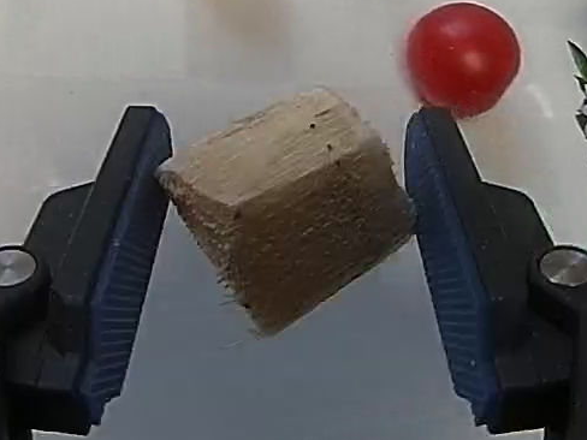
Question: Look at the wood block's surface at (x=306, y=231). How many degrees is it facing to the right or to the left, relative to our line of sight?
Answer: Right by 27 degrees.

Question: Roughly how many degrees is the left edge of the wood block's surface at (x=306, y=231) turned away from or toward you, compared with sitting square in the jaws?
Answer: Toward by 23 degrees.

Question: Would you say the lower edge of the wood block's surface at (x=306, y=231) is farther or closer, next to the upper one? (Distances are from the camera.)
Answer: Farther.

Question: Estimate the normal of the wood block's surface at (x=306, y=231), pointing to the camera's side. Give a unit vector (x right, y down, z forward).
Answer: x=0.41, y=0.36, z=-0.84

